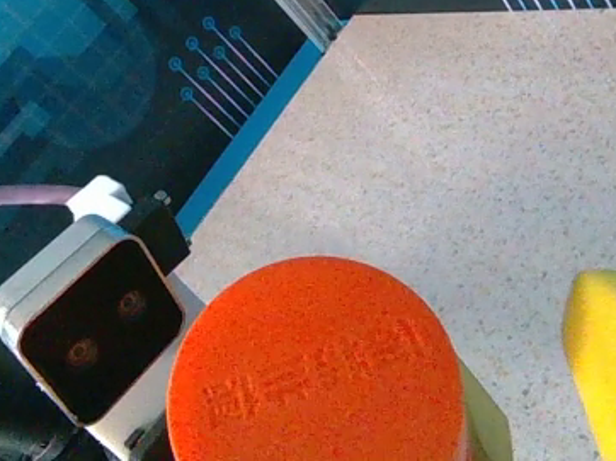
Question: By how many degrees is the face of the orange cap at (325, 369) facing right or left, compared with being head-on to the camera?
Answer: left by 7 degrees

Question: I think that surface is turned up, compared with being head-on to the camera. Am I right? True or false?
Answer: true

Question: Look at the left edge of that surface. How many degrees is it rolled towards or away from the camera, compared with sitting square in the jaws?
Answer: away from the camera by 10 degrees

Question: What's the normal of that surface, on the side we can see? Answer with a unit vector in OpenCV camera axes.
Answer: (-0.13, -0.62, -0.77)

